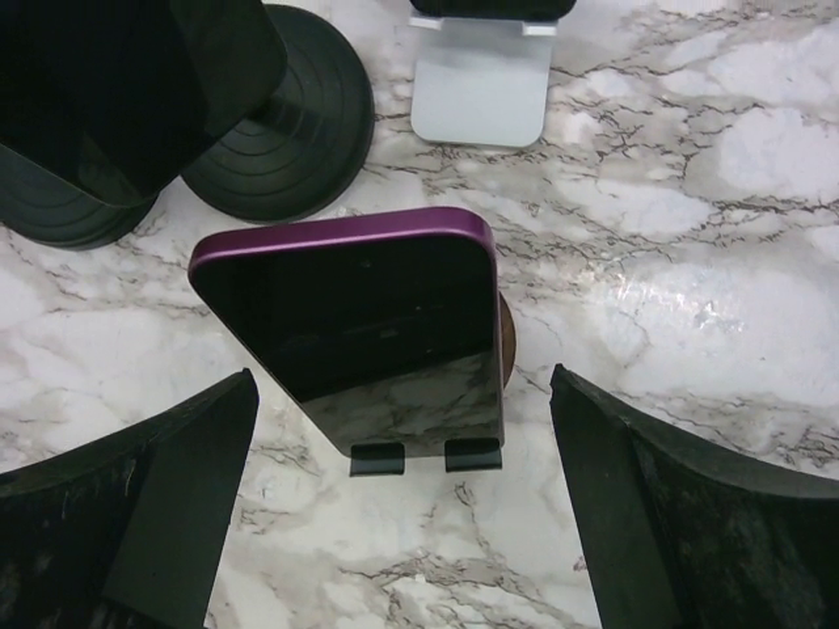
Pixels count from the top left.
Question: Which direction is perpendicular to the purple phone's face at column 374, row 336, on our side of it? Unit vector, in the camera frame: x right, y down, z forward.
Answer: x=0.03, y=0.84, z=-0.54

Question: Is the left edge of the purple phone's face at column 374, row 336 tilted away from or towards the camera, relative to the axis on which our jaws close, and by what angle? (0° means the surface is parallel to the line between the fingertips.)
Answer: 1 degree towards the camera

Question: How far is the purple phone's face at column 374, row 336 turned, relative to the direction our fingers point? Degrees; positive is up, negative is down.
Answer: -8

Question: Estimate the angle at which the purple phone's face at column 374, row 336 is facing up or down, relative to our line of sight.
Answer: 60 degrees down

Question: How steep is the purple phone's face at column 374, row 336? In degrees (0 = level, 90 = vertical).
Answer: 57 degrees

